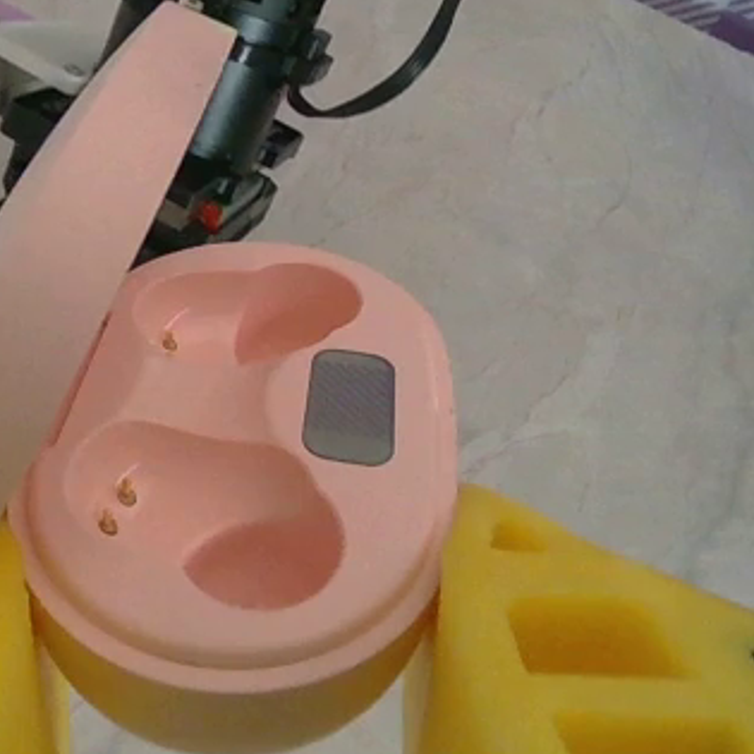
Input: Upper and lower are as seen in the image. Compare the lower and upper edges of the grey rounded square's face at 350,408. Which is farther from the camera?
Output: Upper
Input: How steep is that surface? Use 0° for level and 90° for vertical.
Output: 18°
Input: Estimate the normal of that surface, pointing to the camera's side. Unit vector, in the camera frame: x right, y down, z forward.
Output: x=0.16, y=-0.76, z=-0.63
